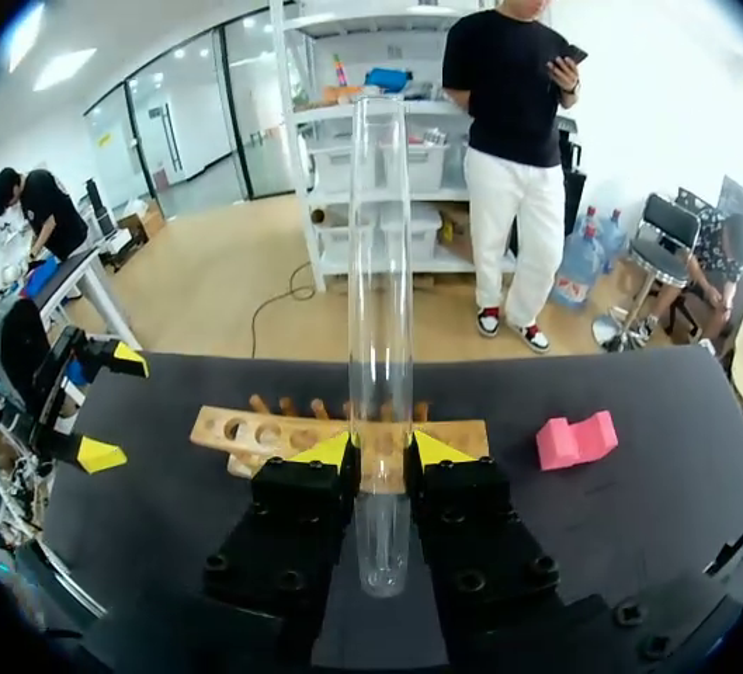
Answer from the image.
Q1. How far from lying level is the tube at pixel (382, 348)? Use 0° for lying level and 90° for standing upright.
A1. 41 degrees

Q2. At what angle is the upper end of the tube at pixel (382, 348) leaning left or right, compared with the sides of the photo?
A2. Left by 1 degree

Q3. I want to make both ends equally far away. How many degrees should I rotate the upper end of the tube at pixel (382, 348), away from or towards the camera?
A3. 0 degrees

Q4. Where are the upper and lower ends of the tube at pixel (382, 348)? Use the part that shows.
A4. (381, 97) and (387, 597)

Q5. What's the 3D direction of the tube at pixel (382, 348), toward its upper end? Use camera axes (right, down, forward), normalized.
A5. (-0.01, -1.00, 0.04)

